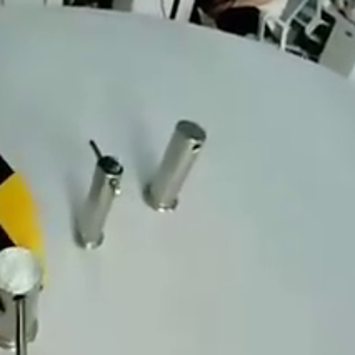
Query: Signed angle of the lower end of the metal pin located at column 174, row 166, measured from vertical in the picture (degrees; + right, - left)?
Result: -26
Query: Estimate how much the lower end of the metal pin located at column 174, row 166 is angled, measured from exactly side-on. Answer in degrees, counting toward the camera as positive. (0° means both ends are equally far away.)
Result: -38
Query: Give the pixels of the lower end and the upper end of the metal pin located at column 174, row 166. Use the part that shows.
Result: column 153, row 208 and column 194, row 123
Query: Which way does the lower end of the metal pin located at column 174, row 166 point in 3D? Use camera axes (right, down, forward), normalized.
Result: (-0.38, 0.68, 0.63)
